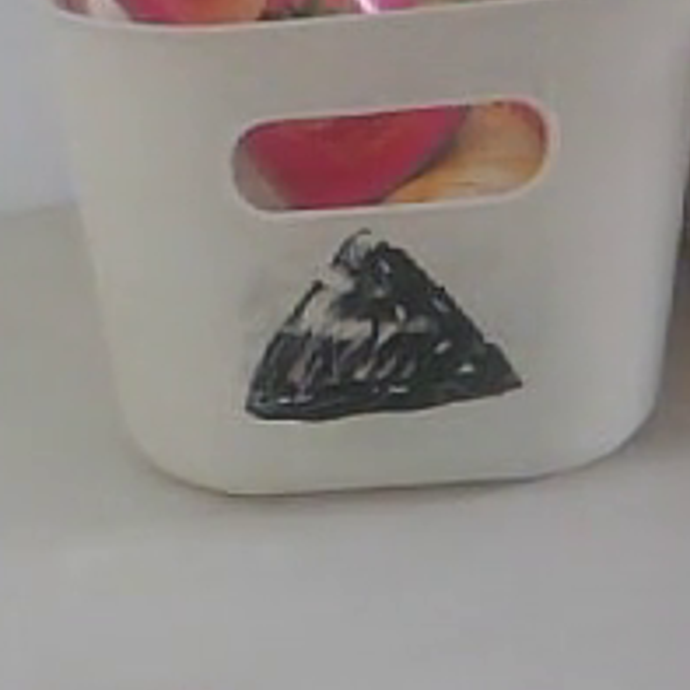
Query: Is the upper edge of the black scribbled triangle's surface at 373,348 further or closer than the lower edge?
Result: Closer.
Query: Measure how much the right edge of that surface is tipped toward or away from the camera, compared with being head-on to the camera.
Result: Away by 7°.
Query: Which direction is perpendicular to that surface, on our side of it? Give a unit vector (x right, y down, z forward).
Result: x=0.09, y=0.57, z=-0.81
